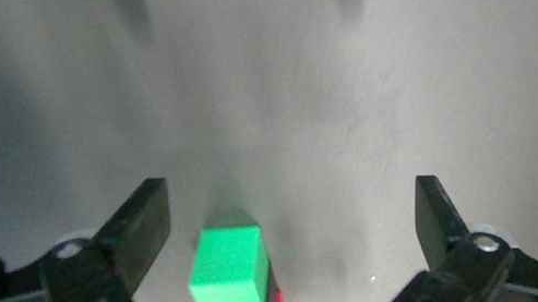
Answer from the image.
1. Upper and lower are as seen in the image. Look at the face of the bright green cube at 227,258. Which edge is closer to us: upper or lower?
The lower edge
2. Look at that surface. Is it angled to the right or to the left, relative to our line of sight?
To the left
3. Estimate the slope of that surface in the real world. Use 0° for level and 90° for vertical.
74°
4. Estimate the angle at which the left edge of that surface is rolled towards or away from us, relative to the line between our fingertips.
3° away from us
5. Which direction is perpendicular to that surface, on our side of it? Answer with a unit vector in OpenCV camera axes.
(-0.11, -0.89, -0.45)
